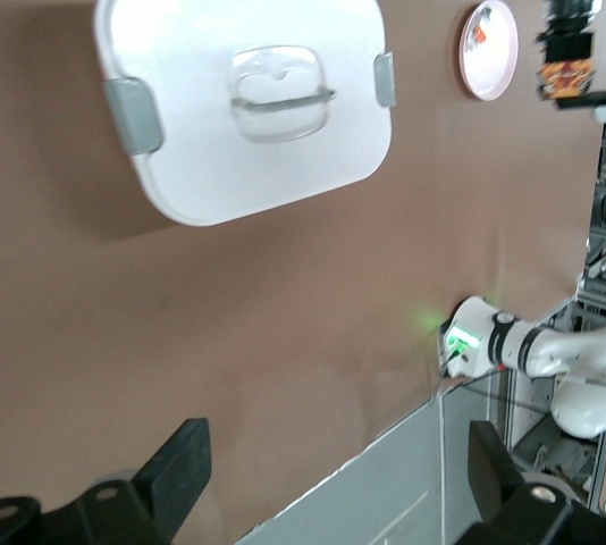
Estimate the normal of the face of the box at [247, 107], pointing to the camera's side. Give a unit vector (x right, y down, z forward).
[0.54, 0.26, -0.80]
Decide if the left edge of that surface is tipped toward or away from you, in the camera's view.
toward me
